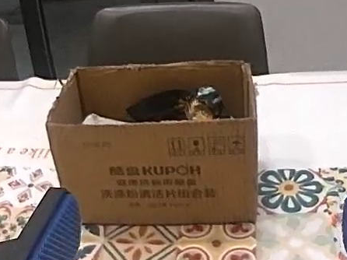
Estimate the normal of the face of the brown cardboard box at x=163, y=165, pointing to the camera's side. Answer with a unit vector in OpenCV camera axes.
(-0.08, 0.55, -0.83)

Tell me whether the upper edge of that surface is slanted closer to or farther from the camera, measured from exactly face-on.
Closer

